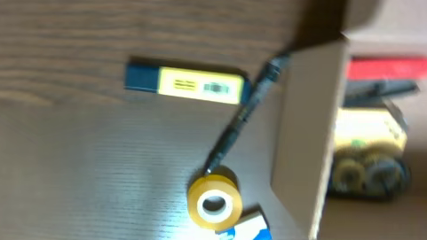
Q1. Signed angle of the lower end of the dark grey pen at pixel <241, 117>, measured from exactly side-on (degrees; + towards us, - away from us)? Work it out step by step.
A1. Ends: lower <204, 174>; upper <283, 53>
Axis, upper to lower (right, down, forward): [-0.52, 0.85, 0.07]
Result: -1

